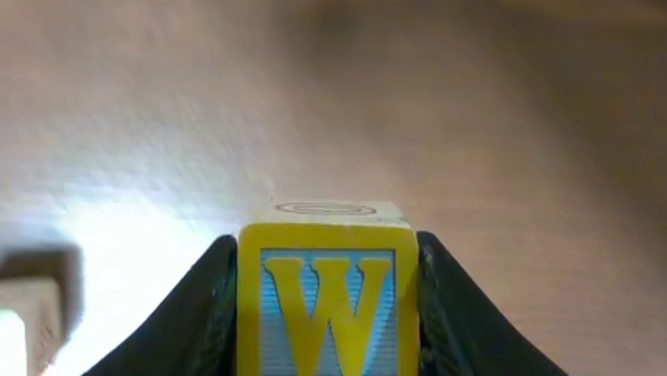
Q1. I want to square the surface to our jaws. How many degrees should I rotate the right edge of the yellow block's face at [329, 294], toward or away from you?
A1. turn it toward me by 4°

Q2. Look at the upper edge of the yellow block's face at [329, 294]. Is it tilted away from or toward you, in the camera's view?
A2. toward me

